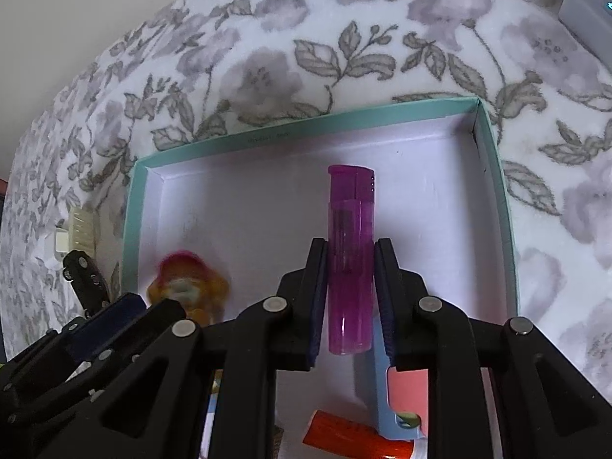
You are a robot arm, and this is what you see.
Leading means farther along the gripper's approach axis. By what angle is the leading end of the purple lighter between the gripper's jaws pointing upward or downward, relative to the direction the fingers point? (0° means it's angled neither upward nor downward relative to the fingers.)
Upward by 57°
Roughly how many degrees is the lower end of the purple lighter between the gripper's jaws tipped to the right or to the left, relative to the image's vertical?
To the left by 1°
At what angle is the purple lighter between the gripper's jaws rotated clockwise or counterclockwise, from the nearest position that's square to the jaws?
Clockwise by 2°
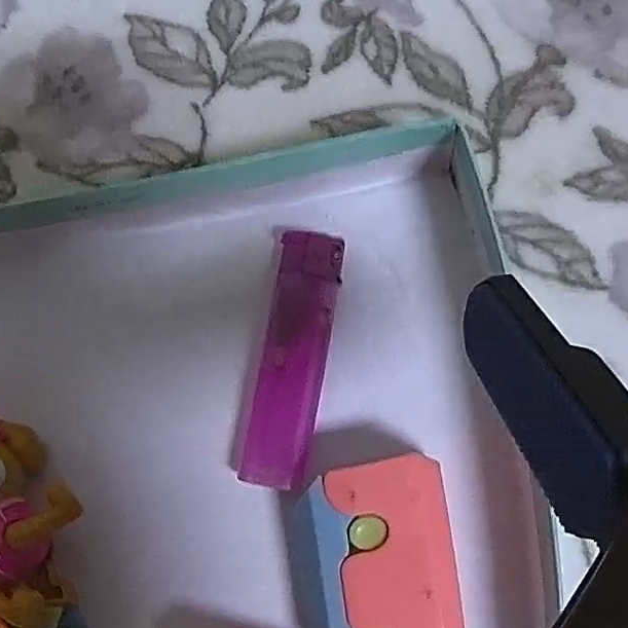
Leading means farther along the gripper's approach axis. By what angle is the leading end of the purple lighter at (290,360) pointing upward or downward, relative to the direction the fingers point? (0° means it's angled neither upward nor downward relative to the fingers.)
Upward by 50°
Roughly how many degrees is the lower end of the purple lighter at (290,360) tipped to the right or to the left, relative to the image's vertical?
To the left by 12°
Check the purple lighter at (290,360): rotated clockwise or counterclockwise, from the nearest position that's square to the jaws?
Clockwise
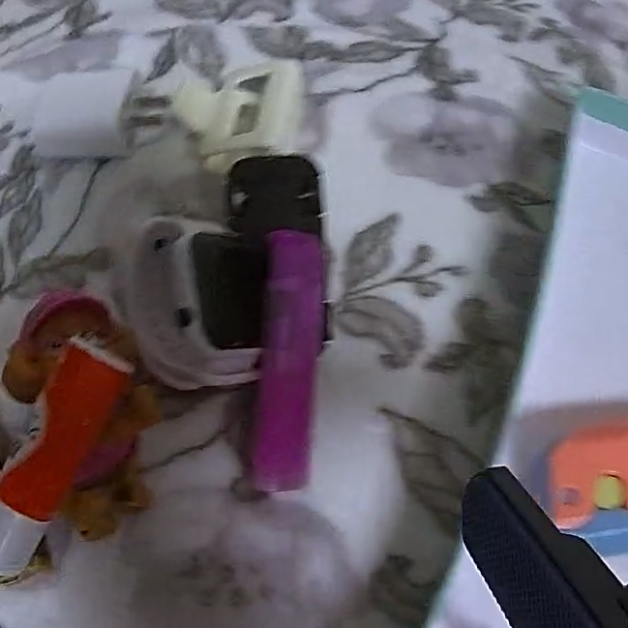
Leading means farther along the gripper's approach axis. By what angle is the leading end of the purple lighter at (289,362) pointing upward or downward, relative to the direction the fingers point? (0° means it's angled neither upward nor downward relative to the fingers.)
Upward by 68°
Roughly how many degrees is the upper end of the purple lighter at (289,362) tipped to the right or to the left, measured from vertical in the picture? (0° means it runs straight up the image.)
To the right by 6°
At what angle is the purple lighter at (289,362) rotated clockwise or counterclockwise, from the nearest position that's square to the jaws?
Clockwise by 7°
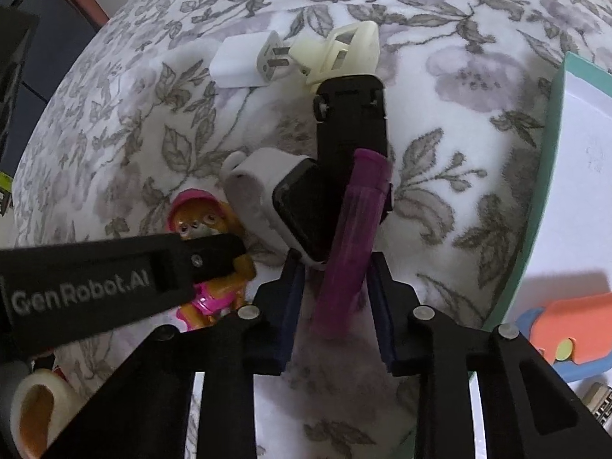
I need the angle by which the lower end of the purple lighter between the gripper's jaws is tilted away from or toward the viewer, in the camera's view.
Away from the viewer by 9°
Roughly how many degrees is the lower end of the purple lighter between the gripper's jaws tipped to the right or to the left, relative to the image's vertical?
To the left by 15°
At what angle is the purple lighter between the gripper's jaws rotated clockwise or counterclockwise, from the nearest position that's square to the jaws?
Clockwise by 15°
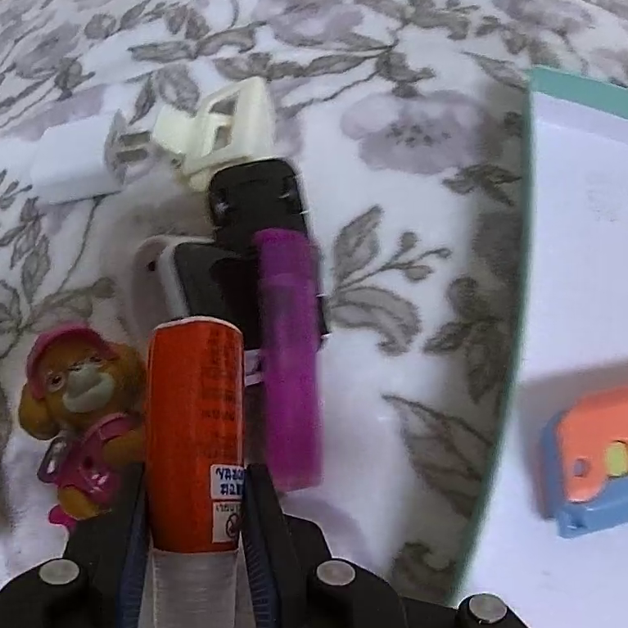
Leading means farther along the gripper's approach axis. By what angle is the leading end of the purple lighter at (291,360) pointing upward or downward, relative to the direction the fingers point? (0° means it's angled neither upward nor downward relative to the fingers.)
Upward by 71°
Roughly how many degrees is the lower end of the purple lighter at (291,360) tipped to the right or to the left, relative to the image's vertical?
To the right by 1°
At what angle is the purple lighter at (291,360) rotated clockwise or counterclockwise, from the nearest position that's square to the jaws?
Counterclockwise by 1°
